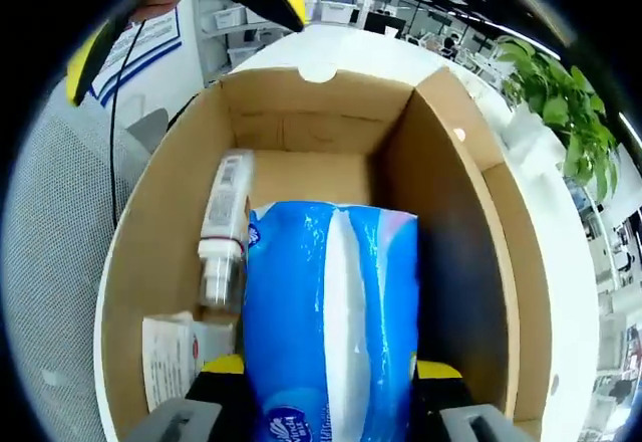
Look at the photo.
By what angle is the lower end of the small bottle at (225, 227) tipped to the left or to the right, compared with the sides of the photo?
8° left
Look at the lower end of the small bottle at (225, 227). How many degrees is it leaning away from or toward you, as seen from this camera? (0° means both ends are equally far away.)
25° toward
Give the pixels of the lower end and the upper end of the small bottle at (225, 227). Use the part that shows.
(219, 307) and (241, 148)
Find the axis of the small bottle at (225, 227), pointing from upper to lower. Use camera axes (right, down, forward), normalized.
(0.02, 0.91, -0.42)
